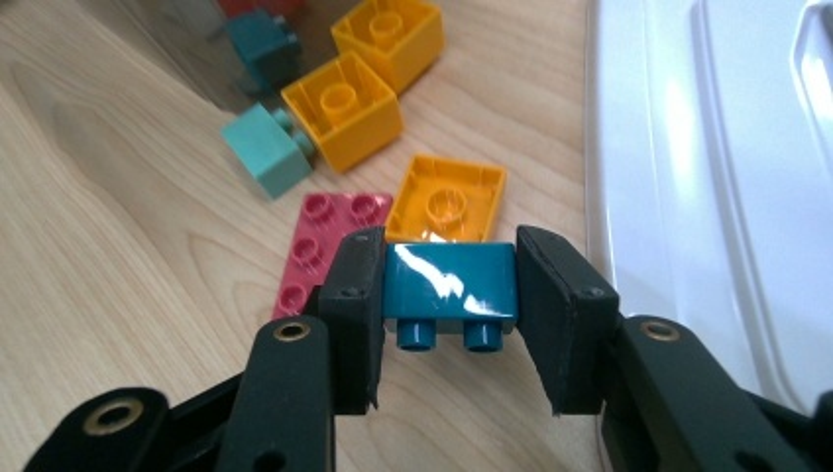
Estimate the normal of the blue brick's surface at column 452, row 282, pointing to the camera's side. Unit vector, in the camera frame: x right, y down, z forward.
(0.00, -0.41, -0.91)

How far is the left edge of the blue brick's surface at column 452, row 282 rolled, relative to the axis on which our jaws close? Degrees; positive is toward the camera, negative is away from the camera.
-1

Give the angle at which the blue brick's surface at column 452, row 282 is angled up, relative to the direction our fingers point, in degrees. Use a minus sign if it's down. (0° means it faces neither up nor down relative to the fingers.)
42

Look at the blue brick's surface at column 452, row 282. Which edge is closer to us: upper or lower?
lower

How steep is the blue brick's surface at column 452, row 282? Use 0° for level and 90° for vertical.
11°

